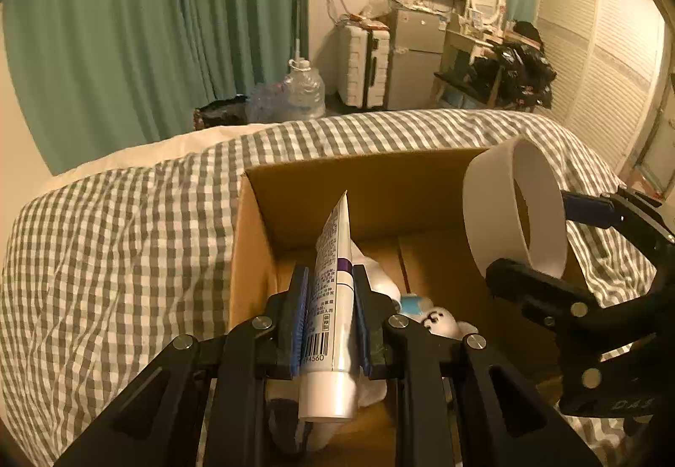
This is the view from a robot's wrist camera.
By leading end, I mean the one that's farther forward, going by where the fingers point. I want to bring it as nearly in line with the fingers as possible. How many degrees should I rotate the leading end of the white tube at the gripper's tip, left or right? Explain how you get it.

Ends: upper (338, 191); lower (324, 422)
Axis, lower to upper (right, down, forward): [0.03, -0.68, 0.73]
Fingers: [-0.05, -0.36, 0.93]
Result: Turn it 4° left

